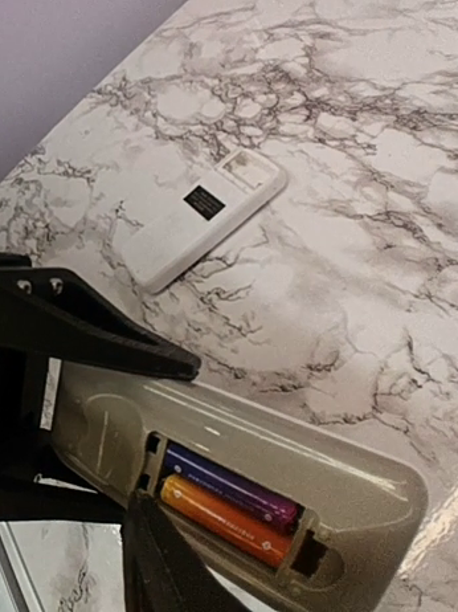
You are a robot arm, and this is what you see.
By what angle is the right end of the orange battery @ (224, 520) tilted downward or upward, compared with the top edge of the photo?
31 degrees downward
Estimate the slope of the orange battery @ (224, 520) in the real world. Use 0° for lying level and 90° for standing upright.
1 degree
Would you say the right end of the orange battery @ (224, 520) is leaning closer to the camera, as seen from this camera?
yes
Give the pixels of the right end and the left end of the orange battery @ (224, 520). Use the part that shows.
(285, 556) and (164, 482)
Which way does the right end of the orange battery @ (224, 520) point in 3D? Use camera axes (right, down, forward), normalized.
[0.82, 0.21, -0.52]
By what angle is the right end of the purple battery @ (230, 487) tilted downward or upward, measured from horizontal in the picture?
28 degrees downward
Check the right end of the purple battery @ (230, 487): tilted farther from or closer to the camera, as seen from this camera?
closer to the camera
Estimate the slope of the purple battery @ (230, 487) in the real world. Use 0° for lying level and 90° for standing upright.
1 degree
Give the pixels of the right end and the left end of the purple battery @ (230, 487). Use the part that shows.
(296, 522) and (164, 451)
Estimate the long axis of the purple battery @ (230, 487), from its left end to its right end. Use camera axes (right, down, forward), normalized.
[0.83, 0.21, -0.52]
